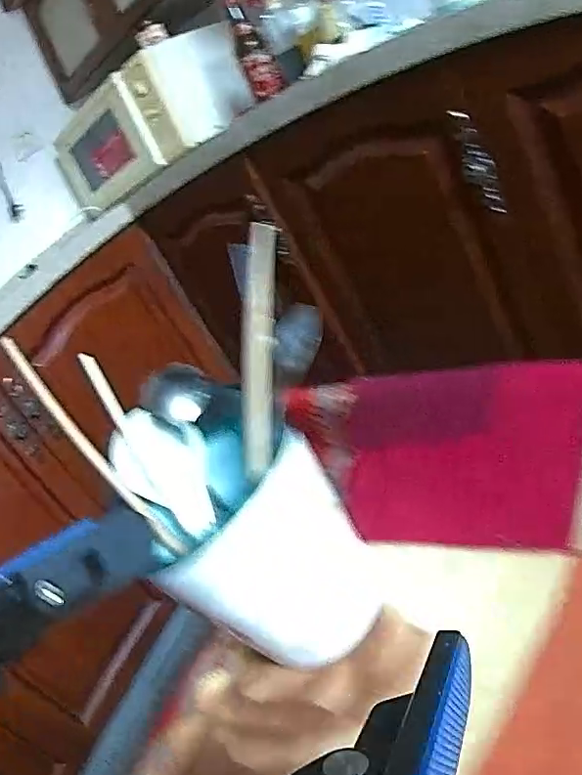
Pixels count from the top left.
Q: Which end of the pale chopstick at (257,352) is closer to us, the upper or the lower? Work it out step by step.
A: Ends: upper (263,220); lower (260,484)
Axis, lower to upper (right, down, forward): (0.00, -0.95, -0.30)
Result: The upper end.
